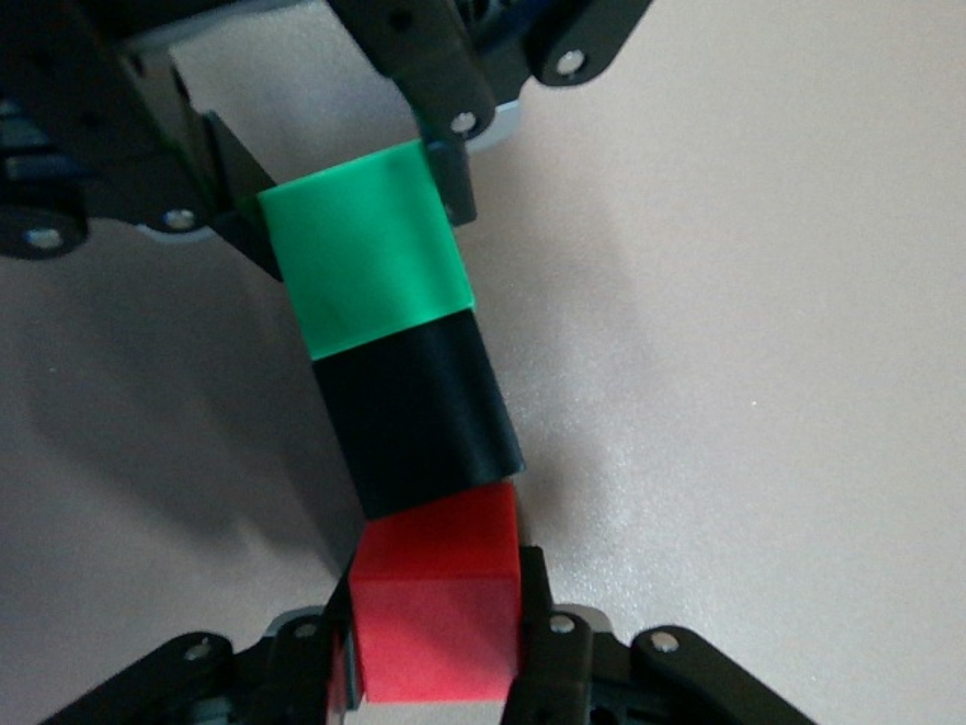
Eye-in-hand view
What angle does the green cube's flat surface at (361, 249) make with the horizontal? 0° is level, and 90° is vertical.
4°
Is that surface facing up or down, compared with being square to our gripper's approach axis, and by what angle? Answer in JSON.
{"direction": "none", "degrees": 0}
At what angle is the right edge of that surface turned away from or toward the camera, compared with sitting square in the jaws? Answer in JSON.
{"direction": "away", "degrees": 2}
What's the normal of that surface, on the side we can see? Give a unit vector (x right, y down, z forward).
[0.03, 0.11, -0.99]
